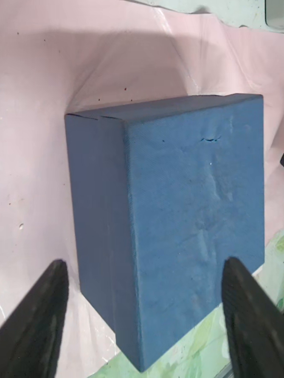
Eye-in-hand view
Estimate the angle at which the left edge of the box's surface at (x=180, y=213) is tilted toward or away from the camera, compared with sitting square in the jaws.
38 degrees toward the camera.
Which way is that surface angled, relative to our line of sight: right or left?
Right.
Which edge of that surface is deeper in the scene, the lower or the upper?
The lower edge.
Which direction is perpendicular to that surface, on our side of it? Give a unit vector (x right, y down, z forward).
(0.61, 0.22, -0.76)
